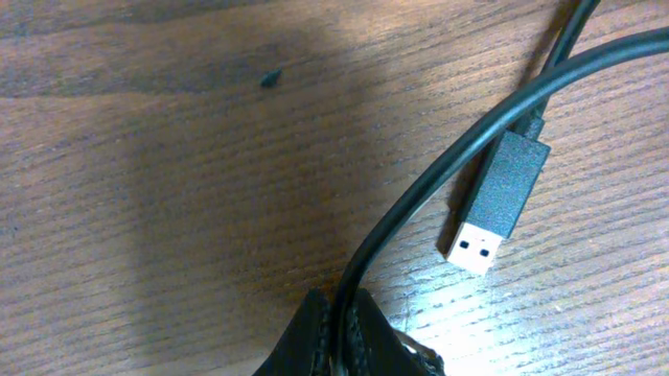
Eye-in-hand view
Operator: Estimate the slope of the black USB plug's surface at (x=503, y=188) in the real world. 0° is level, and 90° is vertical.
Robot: 11 degrees
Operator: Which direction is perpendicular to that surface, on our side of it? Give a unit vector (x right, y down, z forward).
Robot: x=-0.14, y=0.11, z=-0.98
